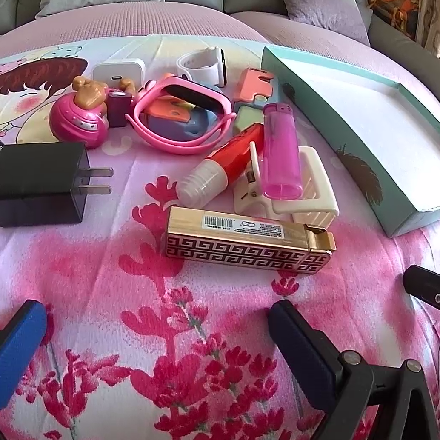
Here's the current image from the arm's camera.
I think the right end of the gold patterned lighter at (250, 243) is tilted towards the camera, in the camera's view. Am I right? no
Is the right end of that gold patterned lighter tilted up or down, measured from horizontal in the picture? down
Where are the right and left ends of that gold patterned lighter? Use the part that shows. (334, 257) and (165, 229)
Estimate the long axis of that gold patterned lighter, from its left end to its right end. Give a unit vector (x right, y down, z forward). x=0.98, y=0.16, z=0.14
